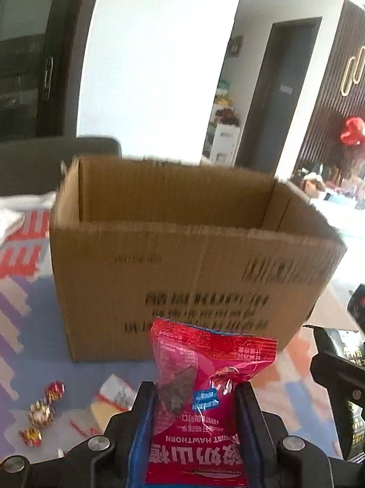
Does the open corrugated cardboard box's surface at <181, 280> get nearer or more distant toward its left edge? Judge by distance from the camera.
nearer
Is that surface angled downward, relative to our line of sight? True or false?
true
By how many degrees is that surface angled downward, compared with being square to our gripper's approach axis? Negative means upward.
35
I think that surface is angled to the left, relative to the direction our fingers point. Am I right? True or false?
false
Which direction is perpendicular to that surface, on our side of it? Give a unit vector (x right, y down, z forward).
x=0.16, y=0.57, z=-0.81
